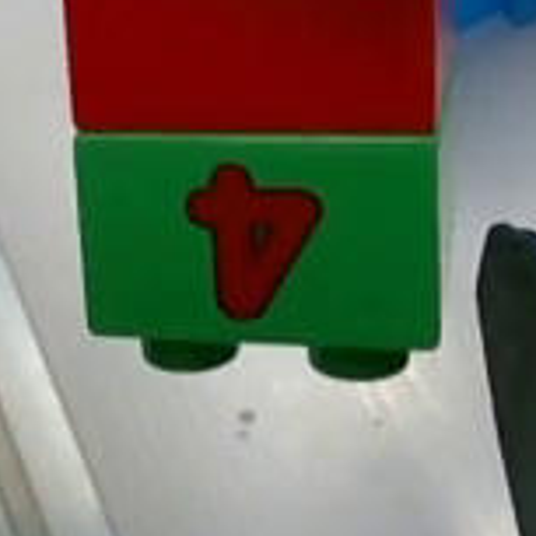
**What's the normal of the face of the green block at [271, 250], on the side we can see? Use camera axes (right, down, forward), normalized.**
(-0.12, 0.32, -0.94)

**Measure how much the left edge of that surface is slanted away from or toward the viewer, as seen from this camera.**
7 degrees away from the viewer

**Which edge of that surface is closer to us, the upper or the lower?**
the upper edge

